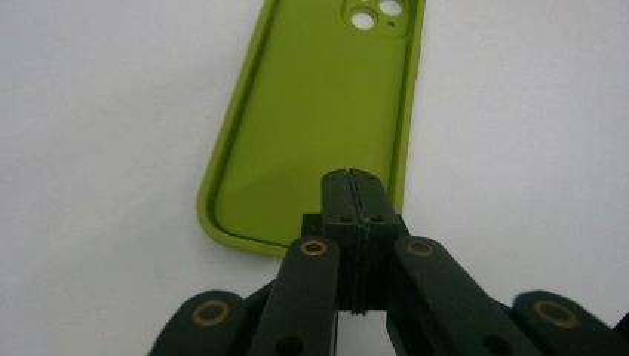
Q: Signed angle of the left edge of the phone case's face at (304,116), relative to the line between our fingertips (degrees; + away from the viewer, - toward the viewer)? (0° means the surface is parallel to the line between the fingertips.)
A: -4
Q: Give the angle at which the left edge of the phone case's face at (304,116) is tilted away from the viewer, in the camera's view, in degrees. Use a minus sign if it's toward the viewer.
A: -3
